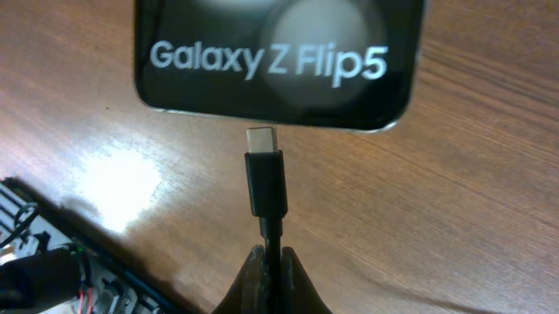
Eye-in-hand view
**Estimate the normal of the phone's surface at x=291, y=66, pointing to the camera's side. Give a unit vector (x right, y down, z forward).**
[-0.25, 0.13, -0.96]

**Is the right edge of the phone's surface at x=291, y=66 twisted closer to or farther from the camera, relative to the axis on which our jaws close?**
closer

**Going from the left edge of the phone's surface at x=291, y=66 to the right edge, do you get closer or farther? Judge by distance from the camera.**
closer

